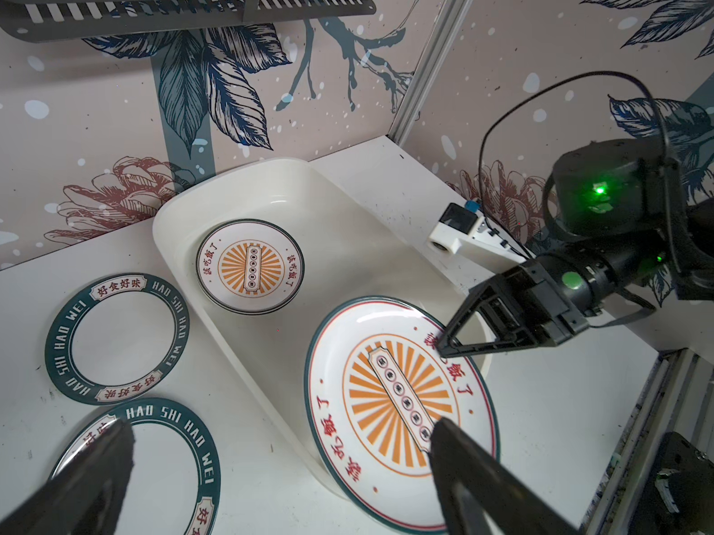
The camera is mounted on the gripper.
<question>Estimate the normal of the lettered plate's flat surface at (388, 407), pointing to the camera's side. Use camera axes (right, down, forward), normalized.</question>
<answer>x=0.41, y=-0.55, z=-0.73</answer>
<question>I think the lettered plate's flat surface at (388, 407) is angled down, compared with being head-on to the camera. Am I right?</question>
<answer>No</answer>
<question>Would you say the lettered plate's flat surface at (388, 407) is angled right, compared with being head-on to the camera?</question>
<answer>Yes</answer>
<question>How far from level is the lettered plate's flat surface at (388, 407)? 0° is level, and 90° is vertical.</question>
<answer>5 degrees</answer>
